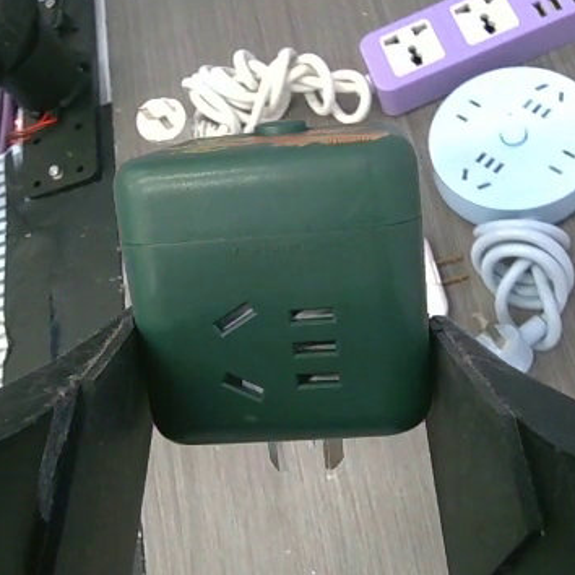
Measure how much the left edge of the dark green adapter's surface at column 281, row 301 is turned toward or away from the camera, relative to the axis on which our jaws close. away from the camera by 3 deg
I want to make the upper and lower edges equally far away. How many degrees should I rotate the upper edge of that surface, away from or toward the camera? turn it away from the camera by 17 deg
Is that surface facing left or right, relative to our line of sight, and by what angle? left by 5 deg
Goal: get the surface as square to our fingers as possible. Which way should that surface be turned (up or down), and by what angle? turn it down by 37 deg
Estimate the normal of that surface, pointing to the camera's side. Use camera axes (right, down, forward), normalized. (-0.08, 0.28, -0.96)
